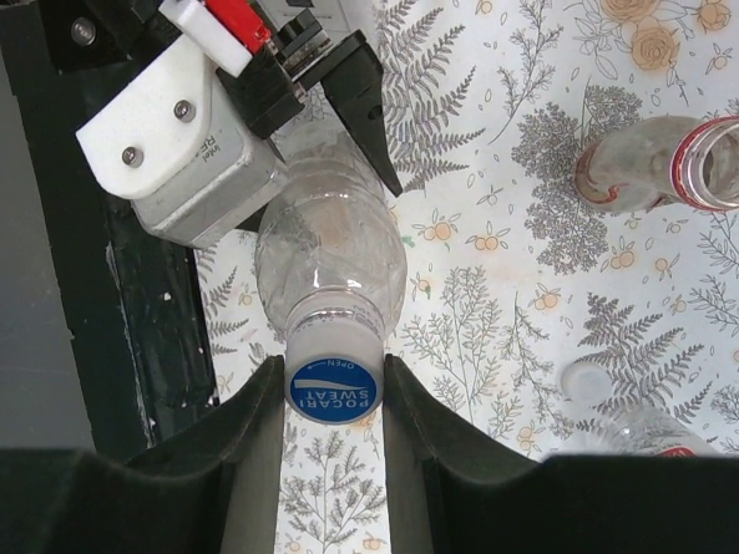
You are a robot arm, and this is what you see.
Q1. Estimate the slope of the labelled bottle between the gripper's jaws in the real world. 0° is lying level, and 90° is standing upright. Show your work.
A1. Ends: upper 320,119; lower 341,423
Axis, lower to upper (right, down, forward): (-0.10, -0.63, 0.77)
Up: (-0.08, 0.11, -0.99)
Result: 55 deg

